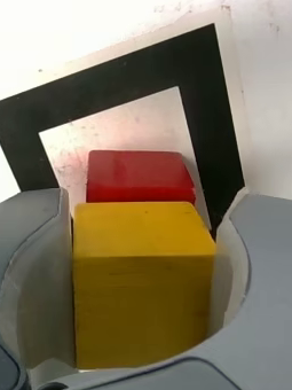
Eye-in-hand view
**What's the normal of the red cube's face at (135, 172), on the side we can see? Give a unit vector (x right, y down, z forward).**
x=0.06, y=-0.91, z=-0.42

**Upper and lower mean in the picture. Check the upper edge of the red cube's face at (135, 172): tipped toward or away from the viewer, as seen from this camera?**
away

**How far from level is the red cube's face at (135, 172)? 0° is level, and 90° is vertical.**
90°

